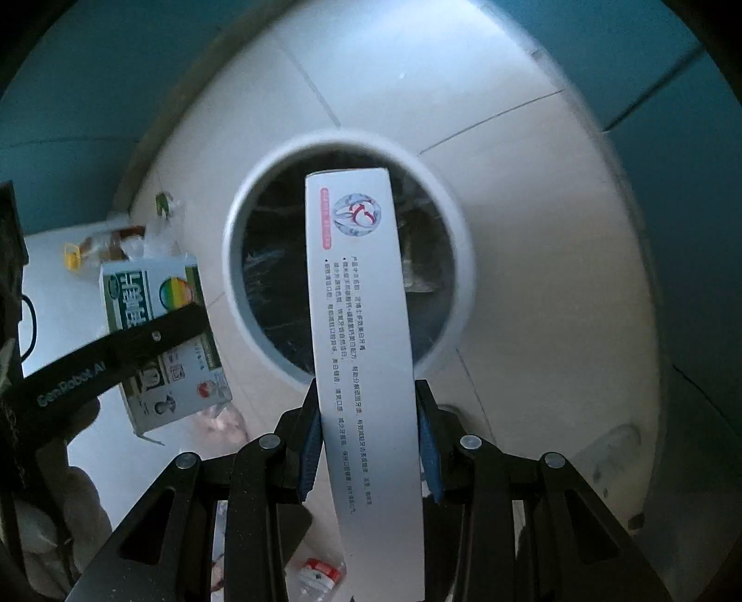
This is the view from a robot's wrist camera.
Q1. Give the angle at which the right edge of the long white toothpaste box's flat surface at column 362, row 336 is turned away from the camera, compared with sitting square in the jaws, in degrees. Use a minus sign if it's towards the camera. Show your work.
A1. Normal (right, down, forward): x=0.07, y=-0.19, z=-0.98
Line between the fingertips: x=1.00, y=0.00, z=0.01
Result: 3

